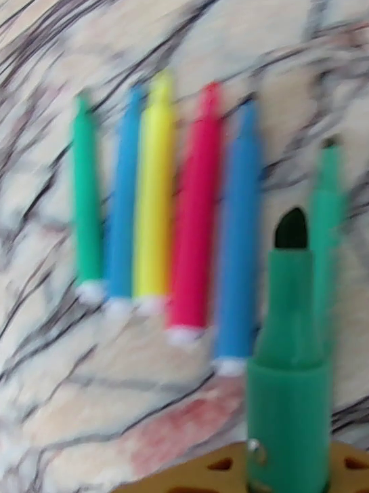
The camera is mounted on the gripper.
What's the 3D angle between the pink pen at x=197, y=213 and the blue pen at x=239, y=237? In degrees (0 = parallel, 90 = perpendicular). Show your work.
Ends: lower x=185, y=344; upper x=214, y=82
Axis, upper to lower (right, down, forward): [-0.11, 0.97, -0.22]
Other ends: upper x=250, y=97; lower x=233, y=375
Other axis, lower to upper: [0.10, -0.97, 0.23]
Result: 1°
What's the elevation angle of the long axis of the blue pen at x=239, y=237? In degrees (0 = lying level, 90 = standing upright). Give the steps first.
Ends: upper x=250, y=97; lower x=233, y=375
Axis, lower to upper (right, down, forward): [0.10, -0.97, 0.23]
Up: [-0.43, -0.24, -0.87]
Result: 1°
